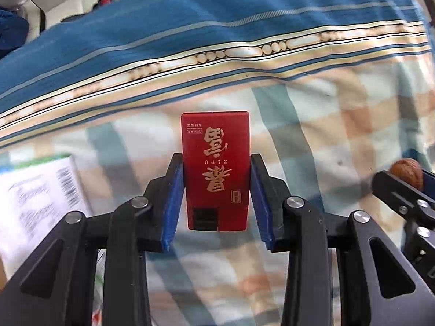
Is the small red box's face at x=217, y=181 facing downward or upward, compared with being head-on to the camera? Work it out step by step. Normal (right, down, forward): (0.03, 0.36, -0.93)
Result: down
